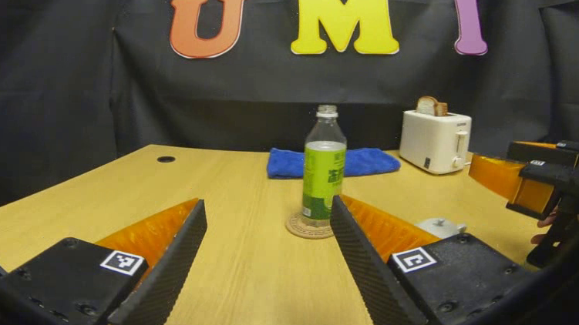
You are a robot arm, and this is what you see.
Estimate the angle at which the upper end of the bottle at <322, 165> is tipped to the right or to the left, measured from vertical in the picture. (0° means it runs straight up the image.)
7° to the right.
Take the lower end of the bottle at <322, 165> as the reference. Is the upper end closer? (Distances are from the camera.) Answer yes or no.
Yes.
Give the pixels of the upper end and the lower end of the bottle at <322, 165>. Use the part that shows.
<329, 104> and <313, 226>
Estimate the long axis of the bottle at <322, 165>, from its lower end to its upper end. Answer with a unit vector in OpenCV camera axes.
[0.09, -0.97, -0.20]
